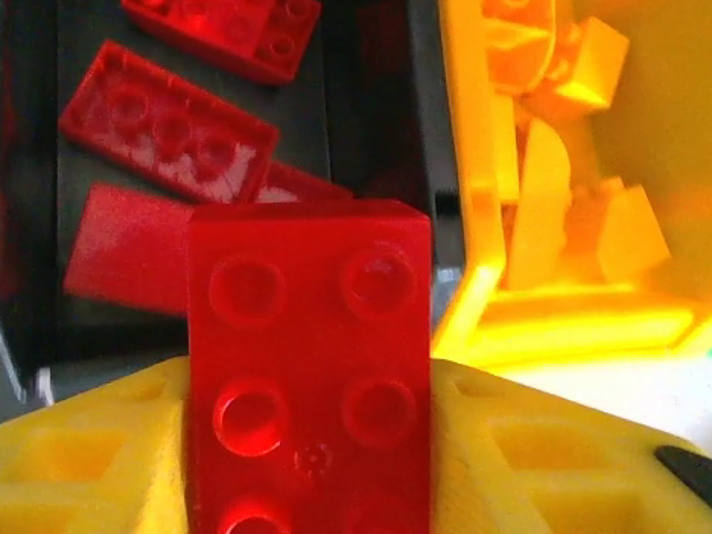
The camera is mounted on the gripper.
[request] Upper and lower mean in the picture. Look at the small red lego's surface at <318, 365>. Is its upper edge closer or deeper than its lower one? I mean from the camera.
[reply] Closer
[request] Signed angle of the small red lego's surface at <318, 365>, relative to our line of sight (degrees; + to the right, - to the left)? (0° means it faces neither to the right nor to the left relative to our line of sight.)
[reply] 4
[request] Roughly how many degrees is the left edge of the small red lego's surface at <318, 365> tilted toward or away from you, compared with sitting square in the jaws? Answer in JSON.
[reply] {"direction": "toward", "degrees": 3}
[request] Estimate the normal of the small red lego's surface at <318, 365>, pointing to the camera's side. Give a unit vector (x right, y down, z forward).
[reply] (0.12, 0.20, -0.97)
